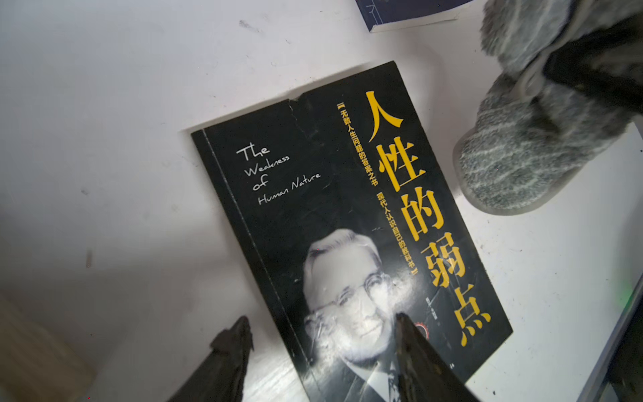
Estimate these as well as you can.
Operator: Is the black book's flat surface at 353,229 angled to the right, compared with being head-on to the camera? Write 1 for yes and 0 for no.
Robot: 1
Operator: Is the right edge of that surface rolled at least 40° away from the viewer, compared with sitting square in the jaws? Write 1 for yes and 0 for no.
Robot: 0
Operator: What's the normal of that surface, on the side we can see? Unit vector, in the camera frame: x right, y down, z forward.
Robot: [0.31, -0.14, -0.94]
